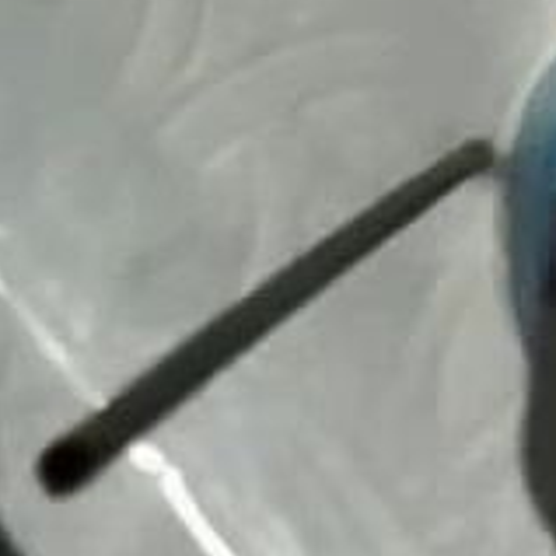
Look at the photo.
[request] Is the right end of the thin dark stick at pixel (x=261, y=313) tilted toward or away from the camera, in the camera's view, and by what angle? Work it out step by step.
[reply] Ends: right (x=487, y=139); left (x=40, y=483)
Axis, left to right (right, down, forward): [0.78, -0.62, 0.07]
Result: 3 deg away
